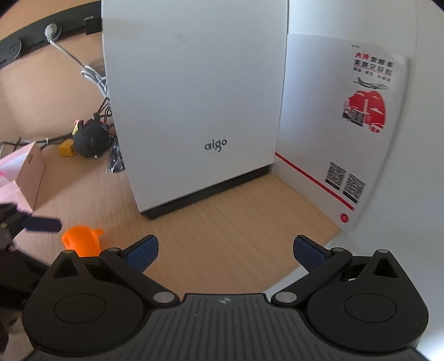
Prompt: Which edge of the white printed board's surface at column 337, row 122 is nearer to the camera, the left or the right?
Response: Right.

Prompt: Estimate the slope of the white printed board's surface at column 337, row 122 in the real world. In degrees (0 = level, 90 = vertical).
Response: 89 deg.

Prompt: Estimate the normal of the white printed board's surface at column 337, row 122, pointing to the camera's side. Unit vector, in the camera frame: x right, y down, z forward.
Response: x=-0.85, y=0.29, z=-0.43

